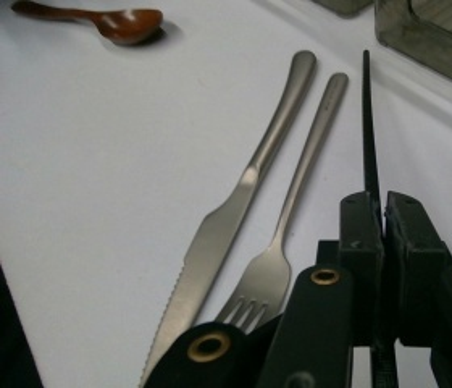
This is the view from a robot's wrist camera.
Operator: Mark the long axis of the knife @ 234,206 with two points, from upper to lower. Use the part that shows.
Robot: 316,55 and 139,384
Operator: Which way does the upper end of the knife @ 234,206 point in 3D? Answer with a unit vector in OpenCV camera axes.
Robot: (0.44, -0.82, 0.35)
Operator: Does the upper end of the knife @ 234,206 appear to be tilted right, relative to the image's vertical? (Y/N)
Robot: Y
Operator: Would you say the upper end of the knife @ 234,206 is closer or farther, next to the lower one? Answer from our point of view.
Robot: Farther.
